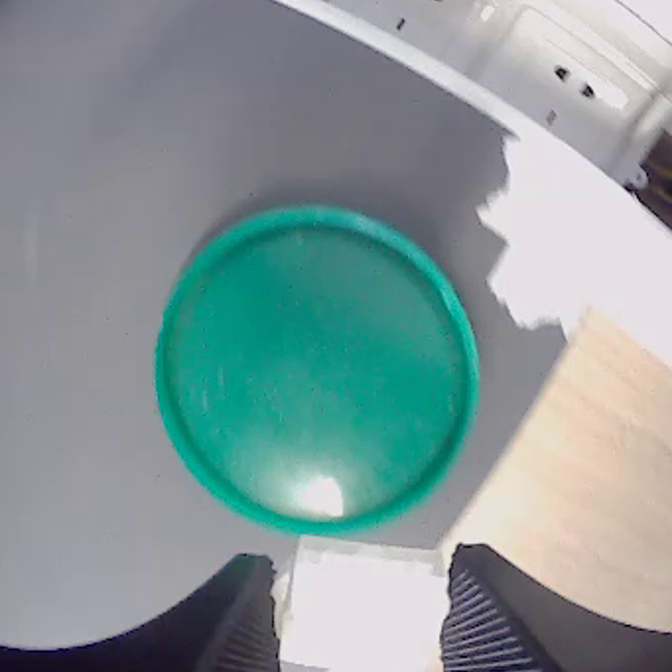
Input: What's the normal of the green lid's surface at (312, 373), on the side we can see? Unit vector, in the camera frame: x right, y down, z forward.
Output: (-0.01, 0.04, -1.00)
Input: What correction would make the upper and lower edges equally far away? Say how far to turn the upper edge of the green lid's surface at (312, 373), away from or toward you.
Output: turn it 6° away from me
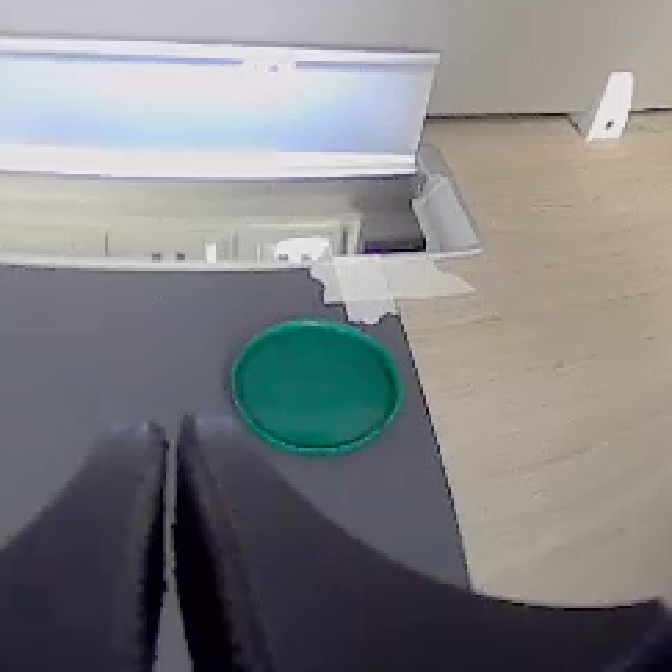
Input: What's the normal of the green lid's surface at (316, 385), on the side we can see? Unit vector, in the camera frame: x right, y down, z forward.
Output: (0.20, -0.58, -0.79)
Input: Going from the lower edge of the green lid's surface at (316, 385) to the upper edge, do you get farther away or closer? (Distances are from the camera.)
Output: farther away
